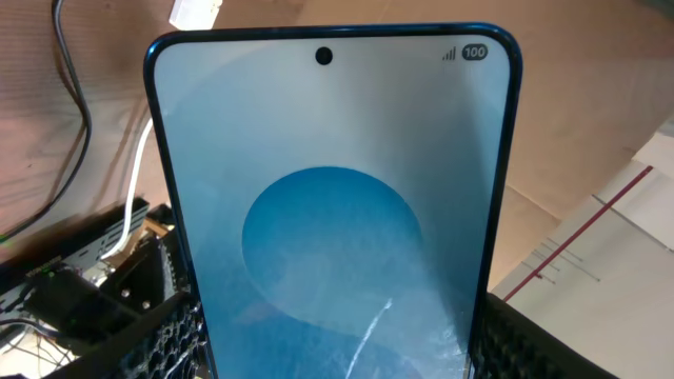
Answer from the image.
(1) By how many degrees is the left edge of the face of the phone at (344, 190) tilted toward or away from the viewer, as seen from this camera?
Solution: away from the viewer by 1 degree
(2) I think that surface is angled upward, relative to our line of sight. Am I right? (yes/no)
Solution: no
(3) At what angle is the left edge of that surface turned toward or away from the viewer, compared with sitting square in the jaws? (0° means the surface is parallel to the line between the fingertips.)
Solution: away from the viewer by 2 degrees
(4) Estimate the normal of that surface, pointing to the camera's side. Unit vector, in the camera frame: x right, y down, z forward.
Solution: (-0.05, 0.34, -0.94)
